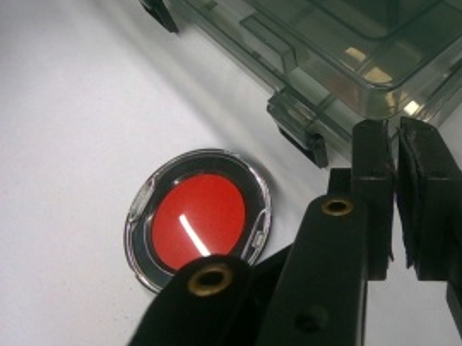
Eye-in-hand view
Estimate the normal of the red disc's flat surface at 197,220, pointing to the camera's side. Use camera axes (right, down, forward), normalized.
(-0.41, -0.31, -0.86)
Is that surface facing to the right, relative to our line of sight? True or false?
false
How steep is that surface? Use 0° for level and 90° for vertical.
1°
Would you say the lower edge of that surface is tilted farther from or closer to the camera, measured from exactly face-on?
closer
